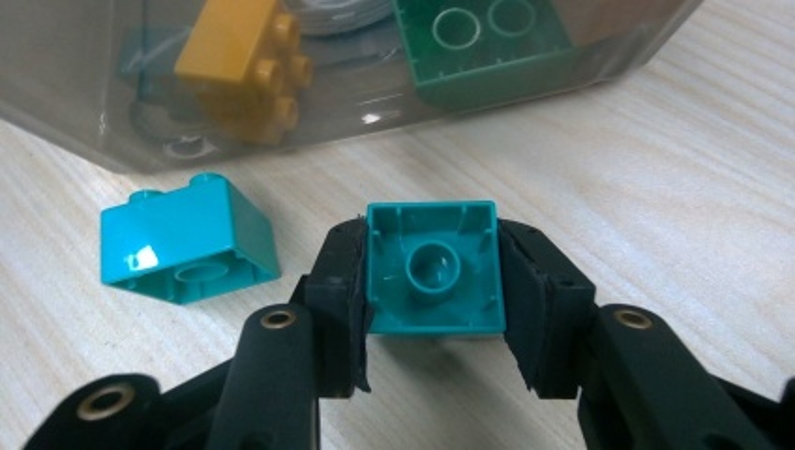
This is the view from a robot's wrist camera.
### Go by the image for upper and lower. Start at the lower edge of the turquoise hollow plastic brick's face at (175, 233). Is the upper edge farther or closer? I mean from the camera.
Farther.

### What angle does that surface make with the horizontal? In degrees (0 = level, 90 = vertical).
1 degree.

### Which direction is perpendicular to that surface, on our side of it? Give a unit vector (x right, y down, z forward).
x=-0.05, y=-0.34, z=-0.94

